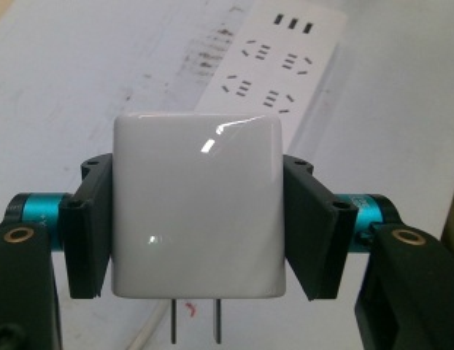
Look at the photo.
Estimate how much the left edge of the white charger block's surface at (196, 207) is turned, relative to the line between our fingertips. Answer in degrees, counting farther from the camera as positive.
3
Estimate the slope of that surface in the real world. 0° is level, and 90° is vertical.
15 deg.
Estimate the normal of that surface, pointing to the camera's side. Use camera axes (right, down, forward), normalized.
x=0.14, y=-0.07, z=-0.99
